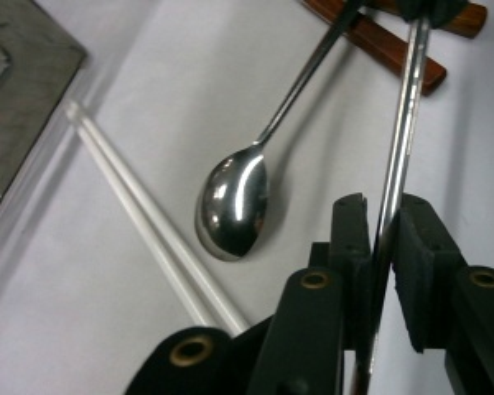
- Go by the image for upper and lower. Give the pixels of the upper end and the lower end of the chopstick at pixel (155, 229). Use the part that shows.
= (68, 101) and (231, 340)
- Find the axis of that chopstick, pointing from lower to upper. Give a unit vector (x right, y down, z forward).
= [-0.55, -0.68, 0.49]
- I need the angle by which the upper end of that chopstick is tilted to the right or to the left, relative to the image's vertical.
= to the left by 34 degrees
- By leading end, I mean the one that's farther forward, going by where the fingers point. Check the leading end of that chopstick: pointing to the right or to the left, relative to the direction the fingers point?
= to the left
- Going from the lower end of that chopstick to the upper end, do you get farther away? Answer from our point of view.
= yep
